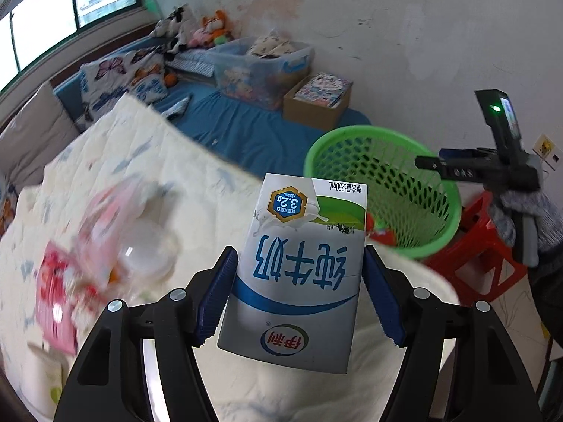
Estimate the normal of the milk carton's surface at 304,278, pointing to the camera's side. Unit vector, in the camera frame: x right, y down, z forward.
(-0.11, -0.46, -0.88)
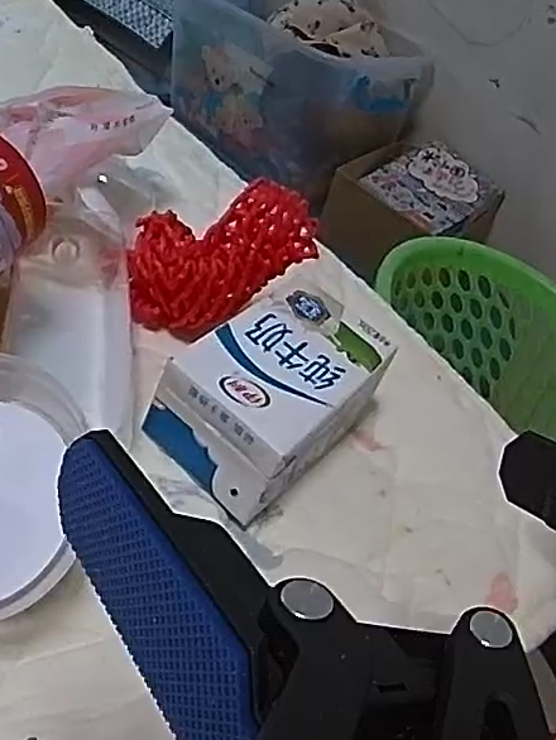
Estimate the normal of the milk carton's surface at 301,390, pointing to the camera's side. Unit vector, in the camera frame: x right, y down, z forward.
(0.34, -0.74, -0.58)
